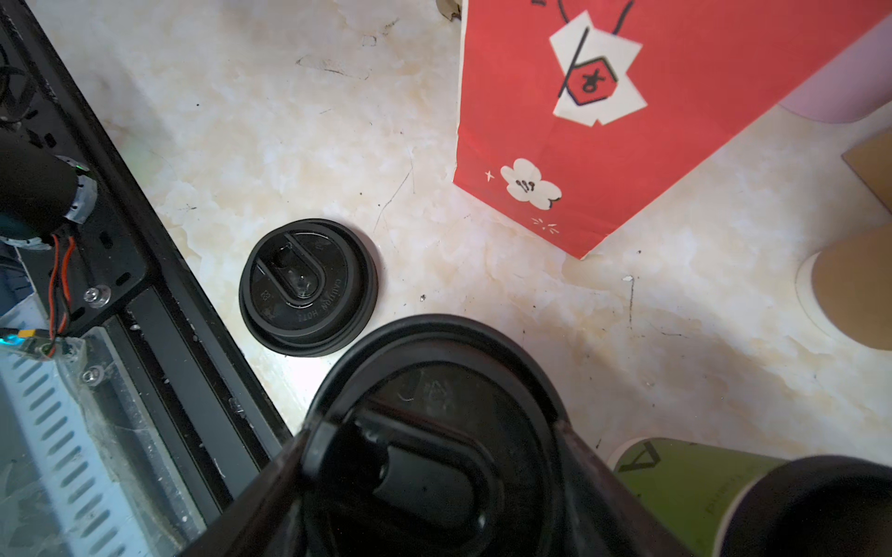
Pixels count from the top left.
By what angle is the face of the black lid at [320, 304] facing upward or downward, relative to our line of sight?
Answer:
Upward by 12°.
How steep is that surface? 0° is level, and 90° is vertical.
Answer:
2°.
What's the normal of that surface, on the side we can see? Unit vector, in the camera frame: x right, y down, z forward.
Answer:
[0.02, -0.27, -0.96]
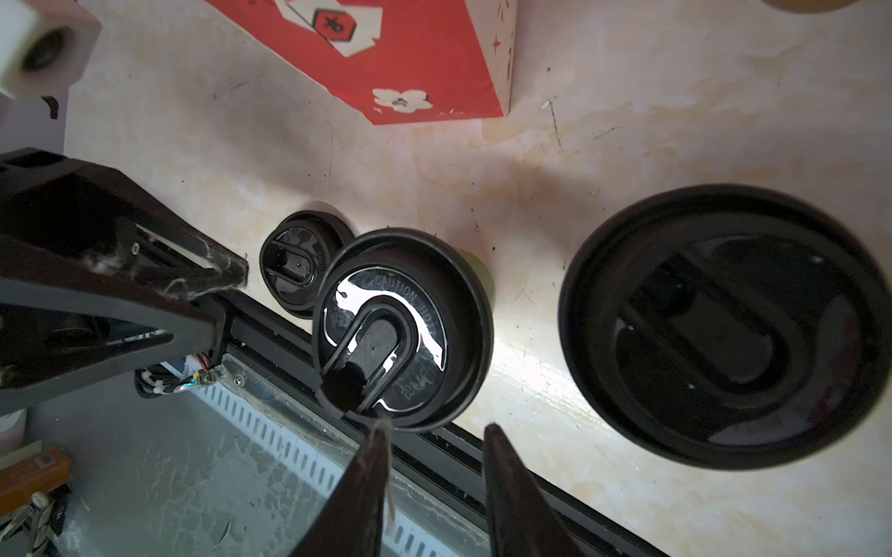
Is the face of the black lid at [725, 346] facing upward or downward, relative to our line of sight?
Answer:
Downward.
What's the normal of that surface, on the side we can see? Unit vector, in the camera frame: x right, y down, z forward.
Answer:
[-0.30, 0.17, -0.94]
